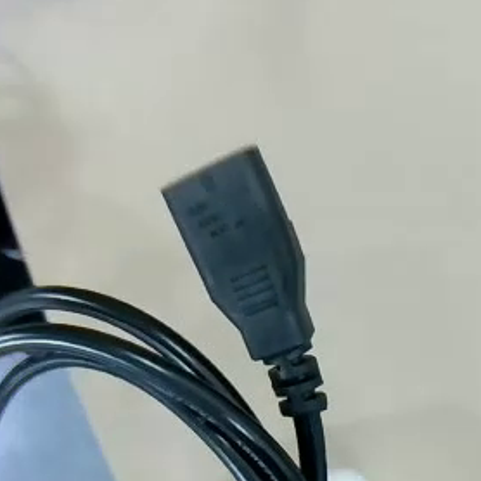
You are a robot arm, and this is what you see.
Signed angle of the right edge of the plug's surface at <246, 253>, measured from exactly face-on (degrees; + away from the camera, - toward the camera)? -10
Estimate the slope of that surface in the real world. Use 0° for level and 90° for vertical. 12°
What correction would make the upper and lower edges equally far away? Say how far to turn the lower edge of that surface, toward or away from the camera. turn it 6° toward the camera
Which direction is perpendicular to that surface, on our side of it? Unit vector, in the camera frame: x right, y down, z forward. (-0.19, 0.08, -0.98)
